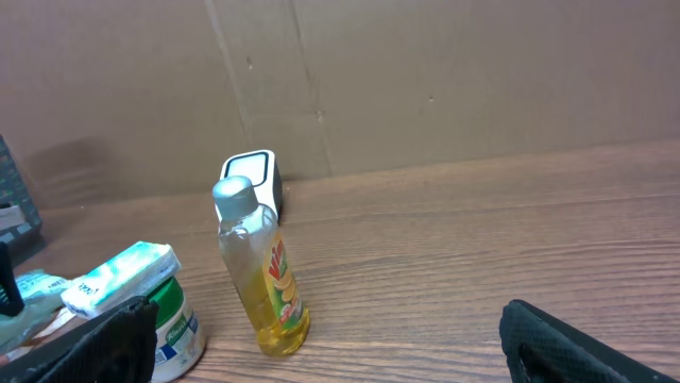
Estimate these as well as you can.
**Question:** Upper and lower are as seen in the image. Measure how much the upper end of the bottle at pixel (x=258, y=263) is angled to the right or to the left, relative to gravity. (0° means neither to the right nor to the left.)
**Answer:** right by 1 degree

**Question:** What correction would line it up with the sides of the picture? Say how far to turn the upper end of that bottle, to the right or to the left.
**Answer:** turn it right by 20 degrees

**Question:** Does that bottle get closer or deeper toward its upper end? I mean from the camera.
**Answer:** closer

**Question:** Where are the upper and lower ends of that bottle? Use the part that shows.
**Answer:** (x=228, y=177) and (x=291, y=353)

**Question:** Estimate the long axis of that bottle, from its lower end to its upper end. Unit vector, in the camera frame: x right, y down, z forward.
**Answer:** [-0.21, -0.91, -0.37]

